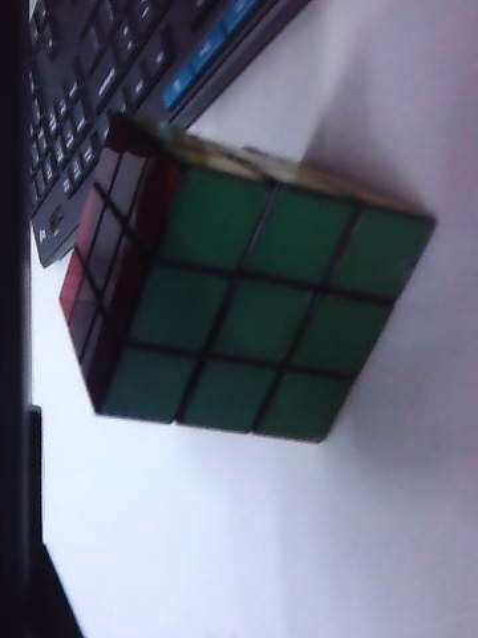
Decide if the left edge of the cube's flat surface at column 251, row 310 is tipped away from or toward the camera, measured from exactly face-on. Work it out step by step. Normal (right, down, forward): x=0.38, y=0.44, z=-0.81
Result: toward
